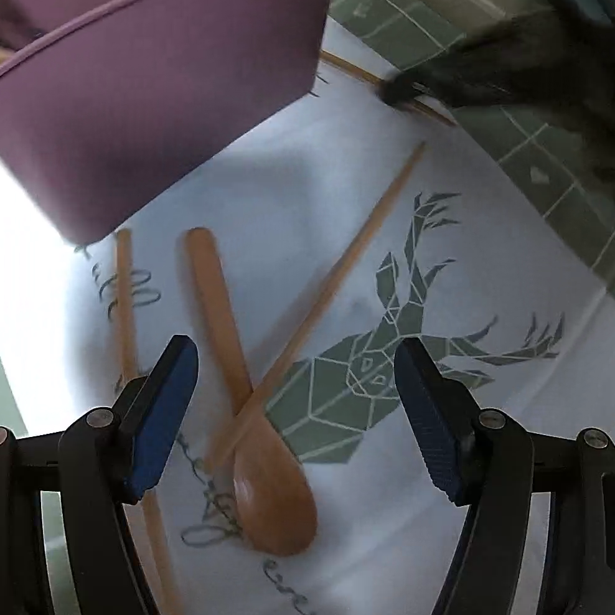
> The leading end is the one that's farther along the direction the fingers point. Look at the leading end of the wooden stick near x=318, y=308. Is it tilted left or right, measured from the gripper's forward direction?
right
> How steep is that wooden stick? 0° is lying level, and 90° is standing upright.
1°
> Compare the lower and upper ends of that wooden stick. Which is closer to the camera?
lower
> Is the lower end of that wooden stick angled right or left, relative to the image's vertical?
left
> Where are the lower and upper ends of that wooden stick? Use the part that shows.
x=207, y=469 and x=422, y=141
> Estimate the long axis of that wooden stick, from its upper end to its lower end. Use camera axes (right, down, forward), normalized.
[-0.52, 0.78, -0.34]
